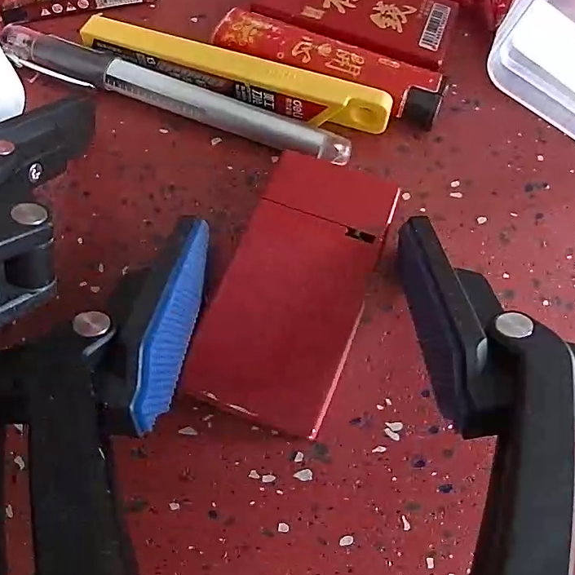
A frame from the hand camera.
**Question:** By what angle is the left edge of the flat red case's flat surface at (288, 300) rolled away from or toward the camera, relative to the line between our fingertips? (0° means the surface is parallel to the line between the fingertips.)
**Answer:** 0 degrees

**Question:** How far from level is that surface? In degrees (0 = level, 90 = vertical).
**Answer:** 1 degree

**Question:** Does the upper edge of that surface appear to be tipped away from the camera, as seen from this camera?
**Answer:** yes

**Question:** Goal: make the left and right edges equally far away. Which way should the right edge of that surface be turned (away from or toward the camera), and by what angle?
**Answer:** turn it 2 degrees away from the camera

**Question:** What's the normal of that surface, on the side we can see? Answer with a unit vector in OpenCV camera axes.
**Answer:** (-0.03, -0.27, -0.96)

